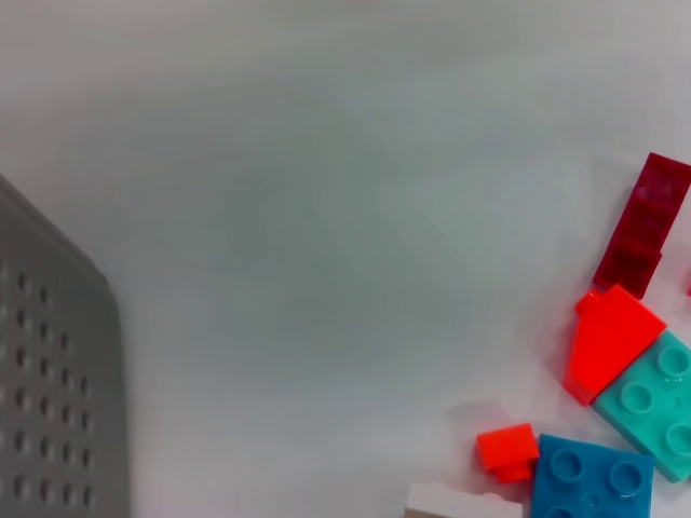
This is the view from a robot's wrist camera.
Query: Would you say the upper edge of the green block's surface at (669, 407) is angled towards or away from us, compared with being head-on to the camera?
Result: Away.
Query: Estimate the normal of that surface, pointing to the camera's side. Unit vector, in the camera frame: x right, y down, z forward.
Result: [-0.15, -0.38, -0.91]
